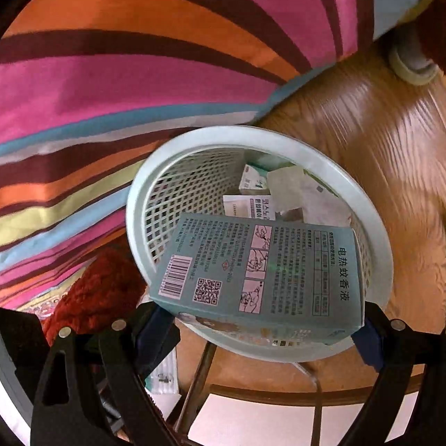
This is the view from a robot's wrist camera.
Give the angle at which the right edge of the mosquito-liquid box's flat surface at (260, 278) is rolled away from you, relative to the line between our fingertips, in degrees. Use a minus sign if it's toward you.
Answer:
-3
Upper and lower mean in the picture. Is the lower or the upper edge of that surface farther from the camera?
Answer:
the upper edge
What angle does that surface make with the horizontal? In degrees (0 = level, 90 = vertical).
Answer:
64 deg
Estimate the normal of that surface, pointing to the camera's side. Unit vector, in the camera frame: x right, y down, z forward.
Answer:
(-0.18, -0.60, -0.78)
